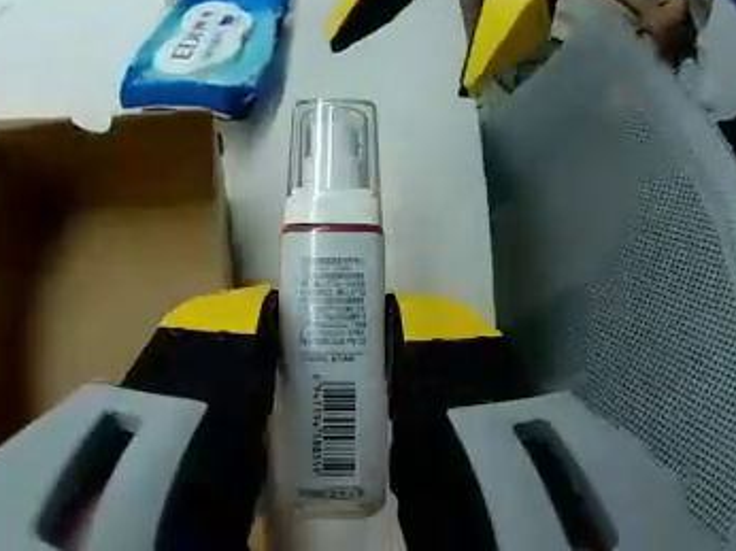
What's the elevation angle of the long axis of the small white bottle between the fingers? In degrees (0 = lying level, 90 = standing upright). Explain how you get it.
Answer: Ends: lower [338, 516]; upper [328, 100]
Axis, upper to lower (right, down, forward): x=0.05, y=0.98, z=-0.21
Up: x=0.17, y=-0.39, z=-0.90
Result: 10 degrees
